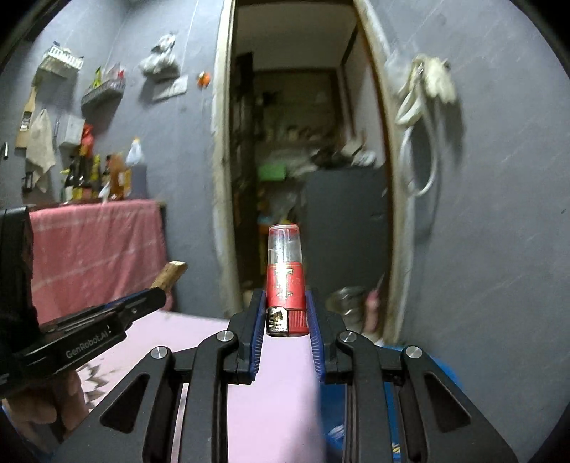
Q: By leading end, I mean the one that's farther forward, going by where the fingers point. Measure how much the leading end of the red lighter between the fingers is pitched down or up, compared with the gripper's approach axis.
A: 32° up.
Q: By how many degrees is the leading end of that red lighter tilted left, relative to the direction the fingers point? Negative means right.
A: 3
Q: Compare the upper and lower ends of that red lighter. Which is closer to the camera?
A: Lower.
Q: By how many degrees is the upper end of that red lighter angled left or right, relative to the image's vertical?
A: 3° left.
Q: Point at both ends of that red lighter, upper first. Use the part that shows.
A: (282,224) and (288,337)
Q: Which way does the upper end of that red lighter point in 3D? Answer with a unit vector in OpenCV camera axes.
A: (-0.05, -0.71, 0.70)
